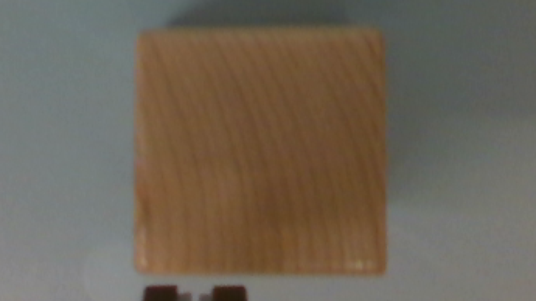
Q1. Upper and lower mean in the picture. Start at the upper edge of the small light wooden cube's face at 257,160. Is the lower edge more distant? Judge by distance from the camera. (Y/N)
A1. Y

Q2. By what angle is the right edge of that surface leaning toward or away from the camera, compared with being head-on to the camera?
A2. 2° away

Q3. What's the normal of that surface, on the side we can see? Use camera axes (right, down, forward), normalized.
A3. x=0.05, y=0.16, z=-0.99

